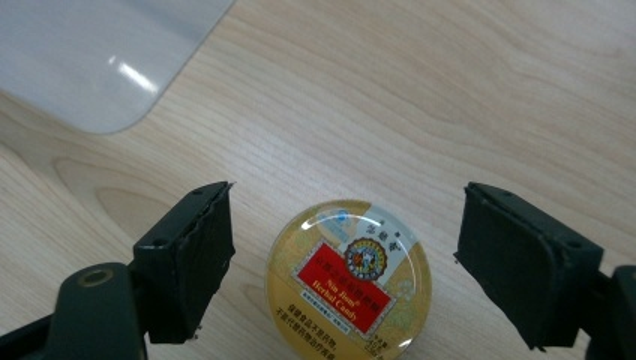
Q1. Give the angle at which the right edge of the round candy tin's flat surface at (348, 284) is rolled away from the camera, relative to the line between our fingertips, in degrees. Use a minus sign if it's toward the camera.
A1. 1

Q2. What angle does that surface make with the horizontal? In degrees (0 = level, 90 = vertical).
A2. 5 degrees

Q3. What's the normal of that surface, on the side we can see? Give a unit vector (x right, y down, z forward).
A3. (0.03, -0.29, -0.96)

